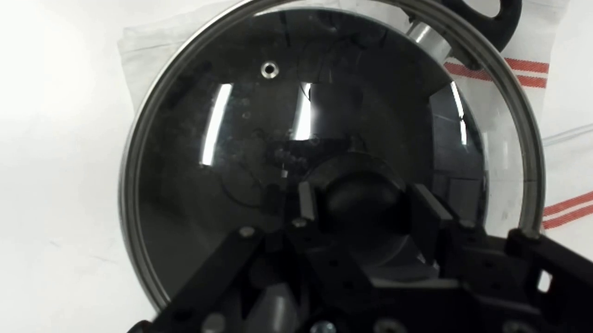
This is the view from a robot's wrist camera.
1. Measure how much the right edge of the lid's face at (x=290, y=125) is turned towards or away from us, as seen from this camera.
2 deg away
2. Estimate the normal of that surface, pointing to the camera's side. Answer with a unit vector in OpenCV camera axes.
x=0.05, y=0.07, z=-1.00
